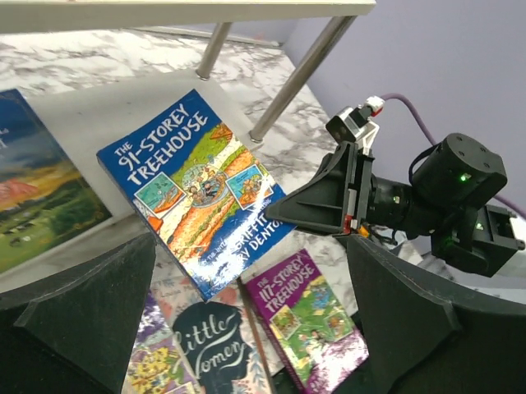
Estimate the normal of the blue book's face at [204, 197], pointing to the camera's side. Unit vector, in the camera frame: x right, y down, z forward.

x=0.13, y=-0.33, z=-0.94

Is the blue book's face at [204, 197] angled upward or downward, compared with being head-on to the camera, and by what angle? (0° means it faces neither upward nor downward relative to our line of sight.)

up by 19°

